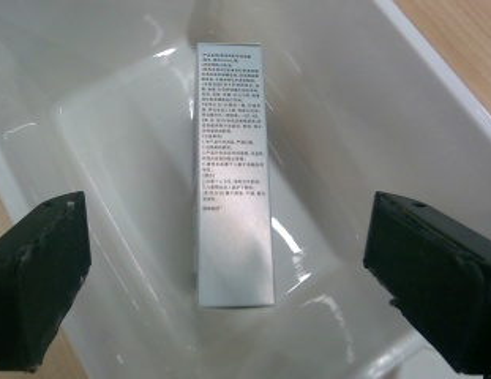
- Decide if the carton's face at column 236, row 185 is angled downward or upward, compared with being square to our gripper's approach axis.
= Up.
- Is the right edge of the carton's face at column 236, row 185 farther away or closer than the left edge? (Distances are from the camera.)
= Farther away.
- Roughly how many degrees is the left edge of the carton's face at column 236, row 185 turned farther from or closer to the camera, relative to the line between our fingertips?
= 2 degrees closer.
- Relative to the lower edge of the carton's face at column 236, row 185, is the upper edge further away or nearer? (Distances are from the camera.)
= Further away.
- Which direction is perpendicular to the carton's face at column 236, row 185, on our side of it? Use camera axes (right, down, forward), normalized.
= x=0.17, y=-0.24, z=-0.96
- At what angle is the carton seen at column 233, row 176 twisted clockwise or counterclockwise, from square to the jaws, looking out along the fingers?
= 1 degree CCW.
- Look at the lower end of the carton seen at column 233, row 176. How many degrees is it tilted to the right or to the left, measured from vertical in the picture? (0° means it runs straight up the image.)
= 2 degrees right.
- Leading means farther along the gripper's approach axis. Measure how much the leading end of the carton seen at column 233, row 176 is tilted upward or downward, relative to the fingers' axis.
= 58 degrees up.
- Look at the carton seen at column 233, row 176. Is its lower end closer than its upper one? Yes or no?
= Yes.
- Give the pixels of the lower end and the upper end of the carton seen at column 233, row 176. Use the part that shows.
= column 237, row 307 and column 228, row 41
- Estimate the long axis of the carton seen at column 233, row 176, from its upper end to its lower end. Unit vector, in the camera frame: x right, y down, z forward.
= x=0.04, y=0.97, z=-0.23
